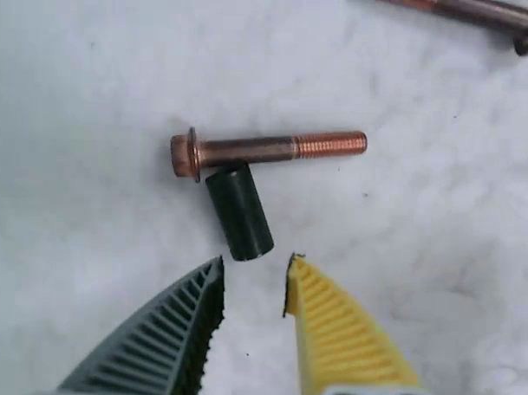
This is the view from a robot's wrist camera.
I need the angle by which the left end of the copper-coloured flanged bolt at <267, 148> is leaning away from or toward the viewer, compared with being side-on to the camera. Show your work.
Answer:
Ends: left <171, 156>; right <367, 141>
Axis, right to left (right, down, forward): [-0.99, 0.09, -0.14]
Result: 10° toward
